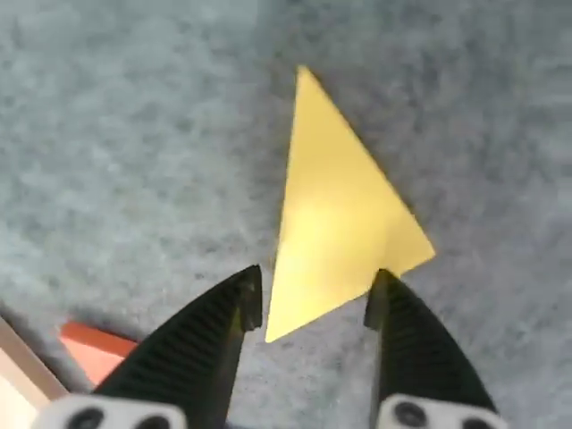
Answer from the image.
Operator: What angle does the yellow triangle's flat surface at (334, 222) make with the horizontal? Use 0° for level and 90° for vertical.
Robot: 1 deg
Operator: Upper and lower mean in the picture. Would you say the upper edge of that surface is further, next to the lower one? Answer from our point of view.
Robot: nope
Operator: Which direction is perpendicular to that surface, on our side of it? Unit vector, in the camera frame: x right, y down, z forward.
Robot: (-0.04, 0.50, -0.86)
